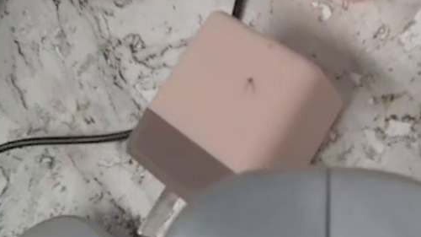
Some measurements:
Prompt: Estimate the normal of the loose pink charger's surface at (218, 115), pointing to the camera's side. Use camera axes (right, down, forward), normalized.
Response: [-0.50, -0.33, -0.80]

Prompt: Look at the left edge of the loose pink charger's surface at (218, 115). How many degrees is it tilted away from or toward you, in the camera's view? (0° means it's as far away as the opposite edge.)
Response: 31 deg away

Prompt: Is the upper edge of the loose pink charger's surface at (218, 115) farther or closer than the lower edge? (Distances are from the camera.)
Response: farther

